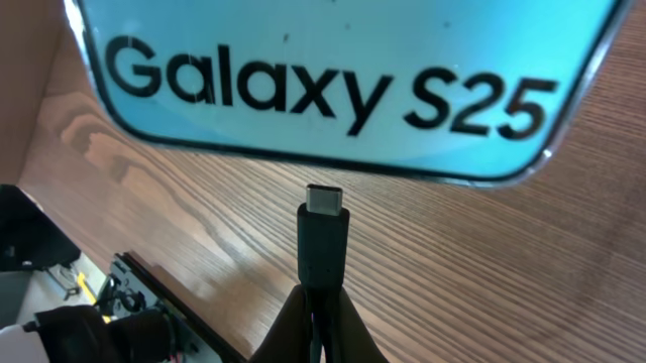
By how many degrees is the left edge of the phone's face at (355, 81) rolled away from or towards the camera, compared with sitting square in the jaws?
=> away by 6 degrees
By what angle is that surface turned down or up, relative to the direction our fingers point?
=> down by 3 degrees
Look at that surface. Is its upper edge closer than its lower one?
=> yes
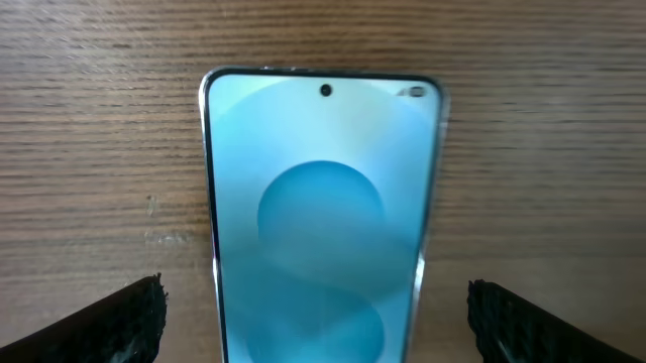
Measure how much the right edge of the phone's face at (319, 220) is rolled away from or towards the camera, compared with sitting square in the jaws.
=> away by 3 degrees
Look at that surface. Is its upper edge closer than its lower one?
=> yes
